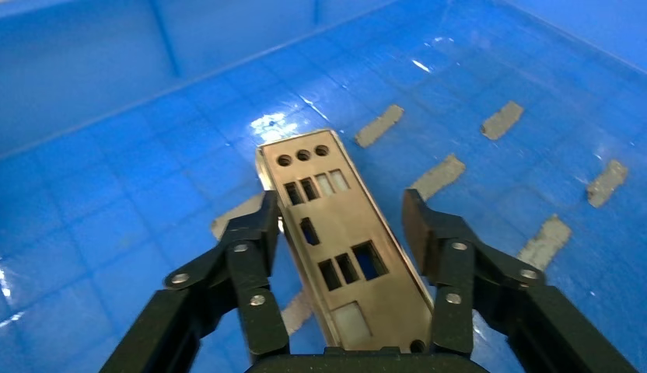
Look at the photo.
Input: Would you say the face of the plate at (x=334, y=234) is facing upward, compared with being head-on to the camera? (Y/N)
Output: Y
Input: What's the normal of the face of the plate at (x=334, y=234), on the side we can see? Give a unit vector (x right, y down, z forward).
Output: (0.06, -0.58, -0.81)
